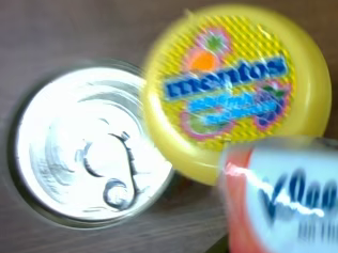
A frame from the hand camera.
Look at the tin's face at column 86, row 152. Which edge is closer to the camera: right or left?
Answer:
Right
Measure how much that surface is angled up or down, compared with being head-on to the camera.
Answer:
2 degrees up
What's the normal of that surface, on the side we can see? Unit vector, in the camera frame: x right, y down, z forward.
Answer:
[-0.38, -0.08, -0.92]
